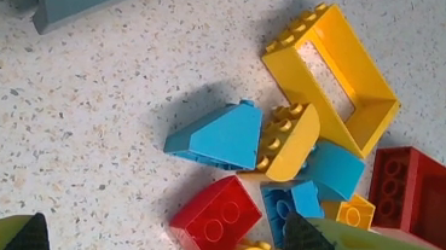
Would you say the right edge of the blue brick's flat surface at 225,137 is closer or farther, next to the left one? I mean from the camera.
Farther

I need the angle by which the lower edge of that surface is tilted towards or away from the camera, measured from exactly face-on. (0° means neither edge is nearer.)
6° towards

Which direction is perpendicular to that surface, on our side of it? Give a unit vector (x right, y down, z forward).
[0.55, -0.10, -0.83]

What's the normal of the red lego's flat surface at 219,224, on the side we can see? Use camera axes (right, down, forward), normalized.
[0.51, -0.15, -0.85]

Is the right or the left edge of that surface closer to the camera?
Left

